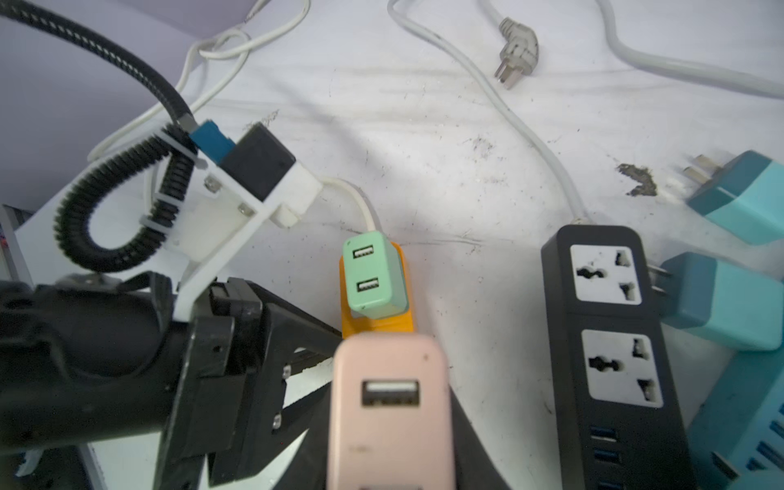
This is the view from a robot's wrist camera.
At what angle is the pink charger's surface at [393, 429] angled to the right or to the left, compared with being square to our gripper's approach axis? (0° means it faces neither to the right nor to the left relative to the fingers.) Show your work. Normal (right, down, forward): (-0.01, -0.29, -0.96)
Fingers: (-0.03, -0.48, 0.88)
Result: 3 degrees to the left
